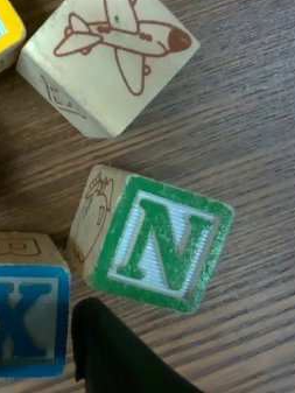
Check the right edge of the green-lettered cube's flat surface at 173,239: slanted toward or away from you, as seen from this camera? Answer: away
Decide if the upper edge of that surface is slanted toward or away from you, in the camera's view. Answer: toward
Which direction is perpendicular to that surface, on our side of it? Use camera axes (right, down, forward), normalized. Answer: x=0.38, y=0.17, z=-0.91
